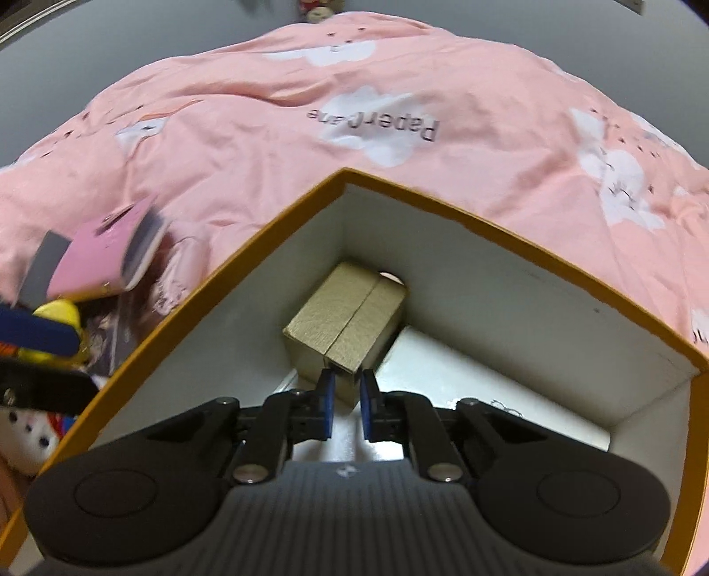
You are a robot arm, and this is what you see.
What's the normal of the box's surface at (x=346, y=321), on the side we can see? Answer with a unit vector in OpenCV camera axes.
[0.01, -0.57, -0.82]
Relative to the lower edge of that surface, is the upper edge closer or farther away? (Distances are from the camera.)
farther away
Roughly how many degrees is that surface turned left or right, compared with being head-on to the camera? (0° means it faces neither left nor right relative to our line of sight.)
left by 1 degree
